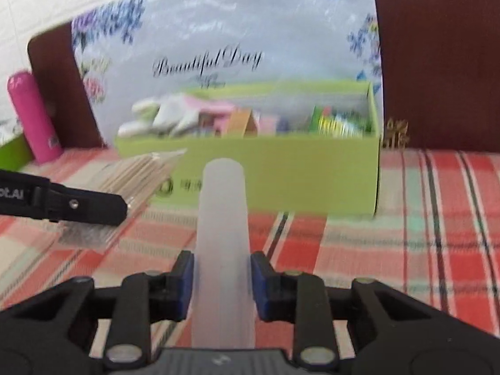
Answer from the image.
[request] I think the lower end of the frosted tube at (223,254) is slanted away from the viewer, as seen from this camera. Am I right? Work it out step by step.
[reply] Ends: lower (224,349); upper (223,158)
Axis, upper to lower (right, down, forward): x=0.07, y=0.64, z=-0.77
Result: no
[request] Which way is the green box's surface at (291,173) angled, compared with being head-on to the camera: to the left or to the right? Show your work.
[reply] Normal (right, down, forward): x=-0.28, y=0.58, z=-0.77
Result: to the left
